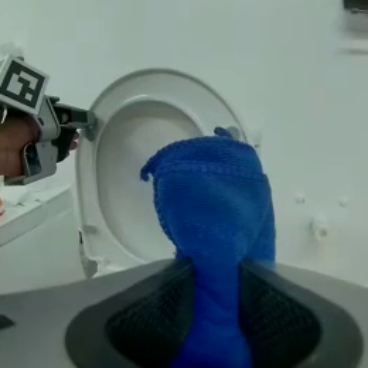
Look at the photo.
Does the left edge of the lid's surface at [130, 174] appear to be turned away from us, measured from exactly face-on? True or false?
True.
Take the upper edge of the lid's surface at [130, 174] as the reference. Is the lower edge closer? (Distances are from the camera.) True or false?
False.
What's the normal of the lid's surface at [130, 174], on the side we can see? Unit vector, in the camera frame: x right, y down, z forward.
(-0.37, 0.28, -0.89)
